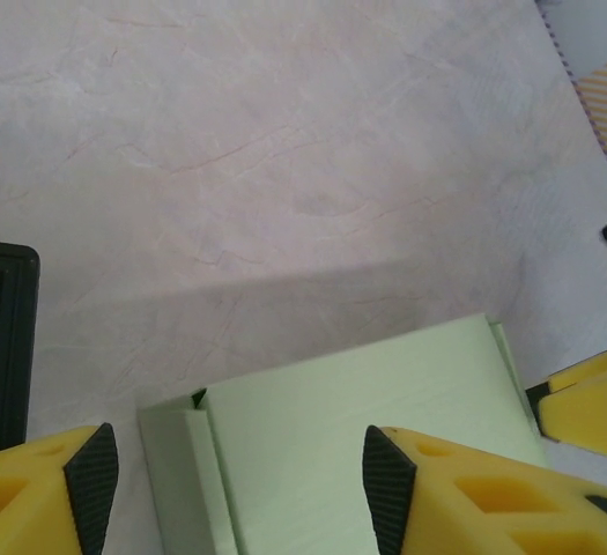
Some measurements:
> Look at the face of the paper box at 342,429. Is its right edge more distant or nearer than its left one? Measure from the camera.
More distant
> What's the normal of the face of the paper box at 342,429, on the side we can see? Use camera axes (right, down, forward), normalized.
[0.61, -0.30, -0.73]
